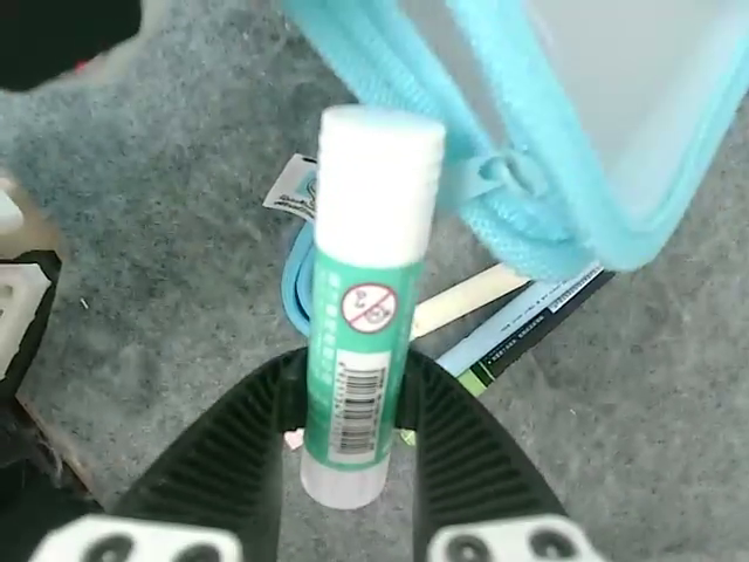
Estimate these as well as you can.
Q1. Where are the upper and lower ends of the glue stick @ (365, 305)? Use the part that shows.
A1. (389, 109) and (340, 509)

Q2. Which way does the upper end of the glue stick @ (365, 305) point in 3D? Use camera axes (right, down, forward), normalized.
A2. [0.11, -0.87, -0.49]

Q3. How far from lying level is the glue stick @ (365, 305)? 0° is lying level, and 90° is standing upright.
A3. 18°

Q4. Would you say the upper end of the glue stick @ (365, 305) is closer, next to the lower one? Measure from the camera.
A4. yes

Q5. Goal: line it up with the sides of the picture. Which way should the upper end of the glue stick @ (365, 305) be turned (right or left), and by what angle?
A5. turn it left by 7°

